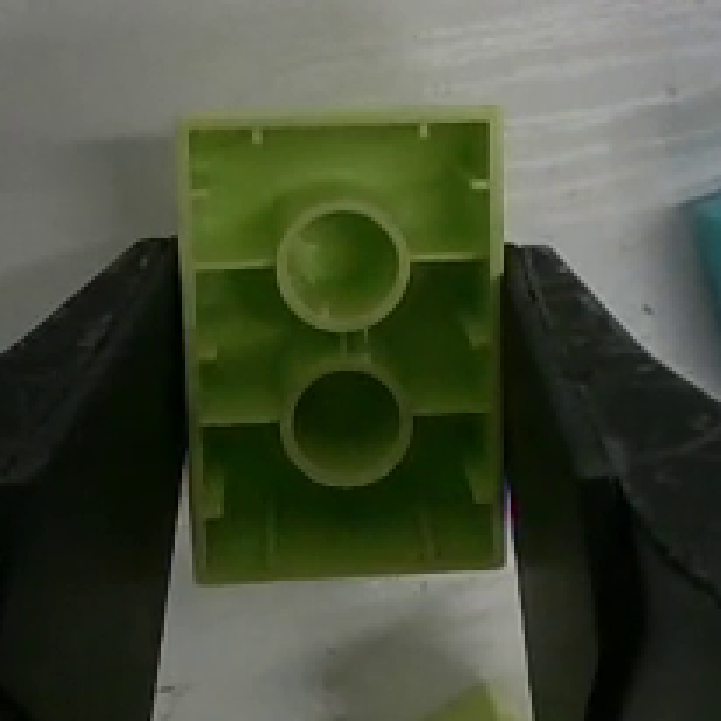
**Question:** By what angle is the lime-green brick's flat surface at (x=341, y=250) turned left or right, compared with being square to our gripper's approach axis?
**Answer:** Right by 5 degrees.

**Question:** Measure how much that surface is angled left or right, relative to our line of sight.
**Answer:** Right by 1 degree.

